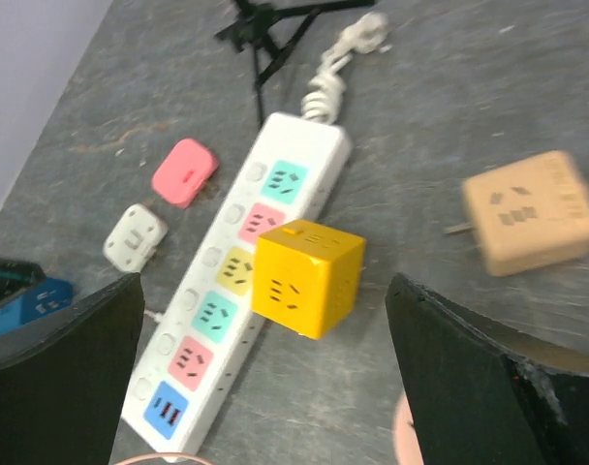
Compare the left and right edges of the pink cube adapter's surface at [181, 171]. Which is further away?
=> Left.
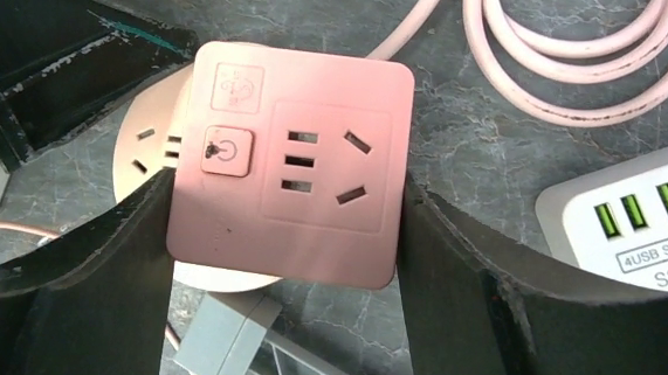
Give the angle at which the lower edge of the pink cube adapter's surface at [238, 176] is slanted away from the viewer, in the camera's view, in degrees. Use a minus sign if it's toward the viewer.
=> -2
